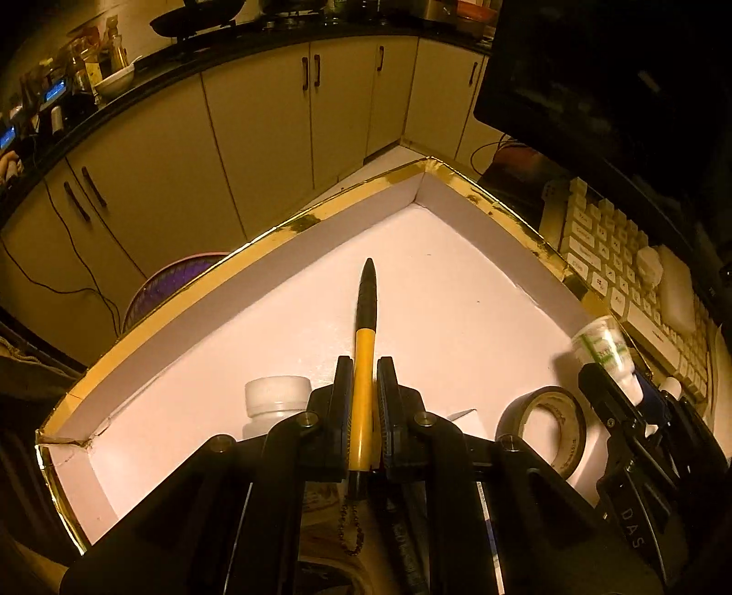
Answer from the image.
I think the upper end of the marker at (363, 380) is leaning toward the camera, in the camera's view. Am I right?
No

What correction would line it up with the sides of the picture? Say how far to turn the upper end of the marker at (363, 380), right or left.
Turn it 3° left

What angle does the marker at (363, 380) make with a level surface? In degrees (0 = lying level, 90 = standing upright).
10°

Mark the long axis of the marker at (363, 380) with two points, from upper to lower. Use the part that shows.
(369, 257) and (357, 500)

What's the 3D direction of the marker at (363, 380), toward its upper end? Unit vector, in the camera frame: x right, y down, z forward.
[0.04, -0.77, 0.64]

